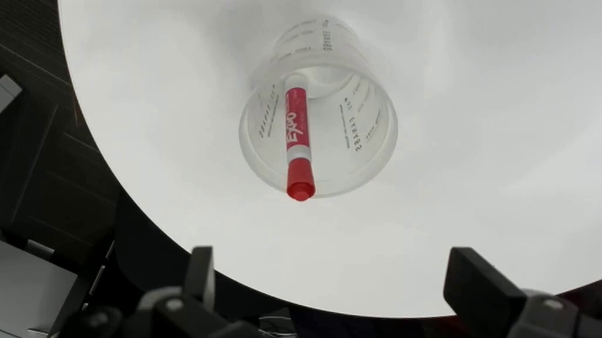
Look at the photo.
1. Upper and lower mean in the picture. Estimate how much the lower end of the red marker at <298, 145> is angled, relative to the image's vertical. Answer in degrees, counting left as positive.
-4
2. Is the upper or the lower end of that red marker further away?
upper
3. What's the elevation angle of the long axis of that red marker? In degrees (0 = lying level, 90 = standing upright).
83 degrees
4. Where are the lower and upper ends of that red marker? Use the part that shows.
<301, 201> and <294, 87>
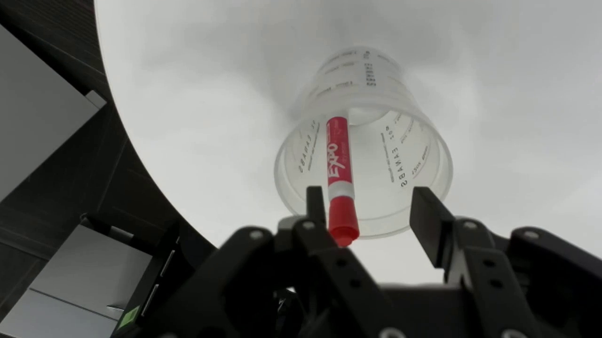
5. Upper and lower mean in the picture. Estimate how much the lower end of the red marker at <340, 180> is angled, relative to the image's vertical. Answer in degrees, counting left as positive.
-4
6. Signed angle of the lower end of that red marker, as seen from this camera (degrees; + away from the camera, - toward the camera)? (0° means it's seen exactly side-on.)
-46
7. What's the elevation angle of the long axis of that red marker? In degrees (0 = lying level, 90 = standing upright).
85 degrees
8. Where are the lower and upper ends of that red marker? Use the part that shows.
<344, 246> and <335, 115>
